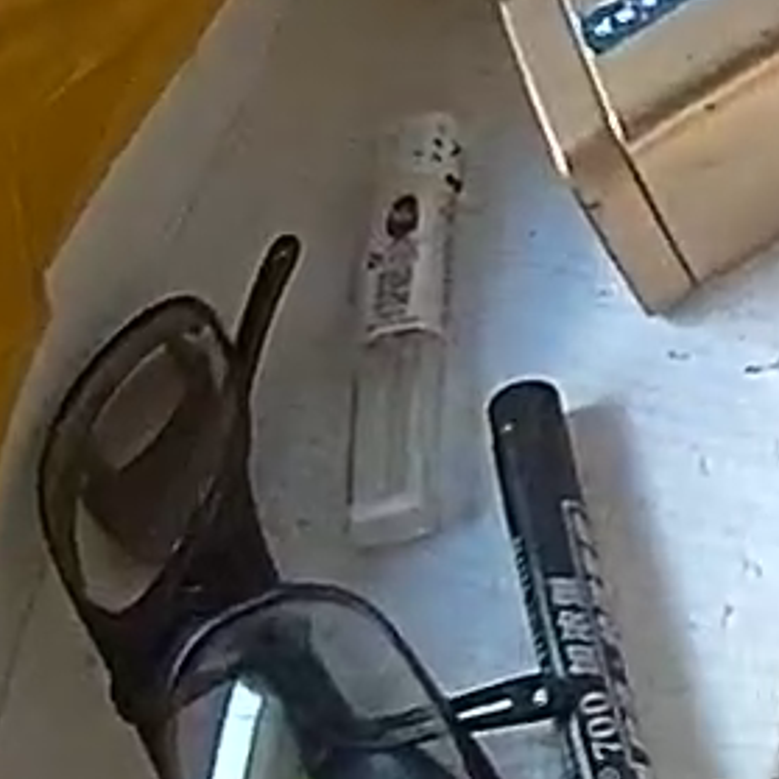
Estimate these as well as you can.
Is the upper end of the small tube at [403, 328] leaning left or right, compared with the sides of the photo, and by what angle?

4° right.

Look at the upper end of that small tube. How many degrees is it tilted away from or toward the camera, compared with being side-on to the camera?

22° away.

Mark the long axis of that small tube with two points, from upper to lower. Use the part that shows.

[423, 111] and [395, 547]

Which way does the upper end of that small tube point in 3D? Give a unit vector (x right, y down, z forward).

[0.05, -0.94, 0.34]

